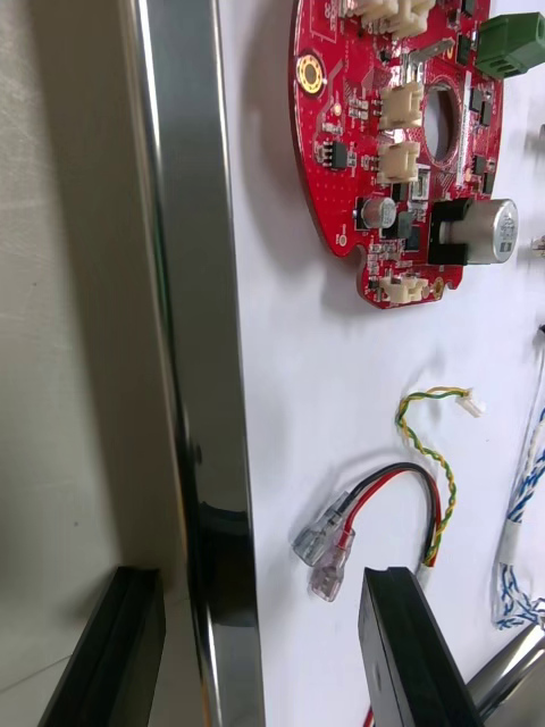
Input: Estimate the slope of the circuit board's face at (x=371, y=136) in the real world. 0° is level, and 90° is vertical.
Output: 5°
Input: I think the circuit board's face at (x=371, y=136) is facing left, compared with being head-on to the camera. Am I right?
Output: no
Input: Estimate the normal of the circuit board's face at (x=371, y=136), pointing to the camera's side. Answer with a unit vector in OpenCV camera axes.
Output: x=0.65, y=0.20, z=-0.74
